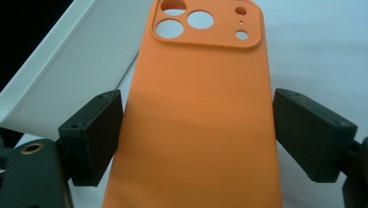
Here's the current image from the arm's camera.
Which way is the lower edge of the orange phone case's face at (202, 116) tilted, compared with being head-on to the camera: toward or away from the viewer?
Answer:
toward
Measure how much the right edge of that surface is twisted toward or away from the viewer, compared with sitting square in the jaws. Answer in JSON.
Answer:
{"direction": "none", "degrees": 0}
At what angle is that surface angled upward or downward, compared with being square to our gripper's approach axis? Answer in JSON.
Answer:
{"direction": "up", "degrees": 36}
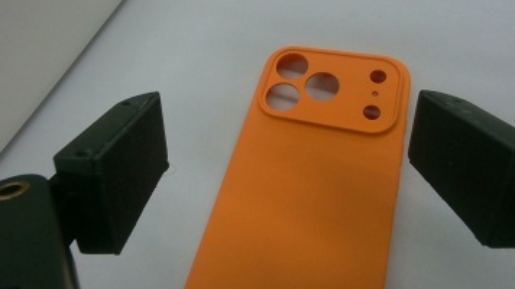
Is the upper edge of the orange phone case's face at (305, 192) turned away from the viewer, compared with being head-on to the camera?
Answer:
yes
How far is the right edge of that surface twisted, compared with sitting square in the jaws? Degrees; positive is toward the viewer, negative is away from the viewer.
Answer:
11
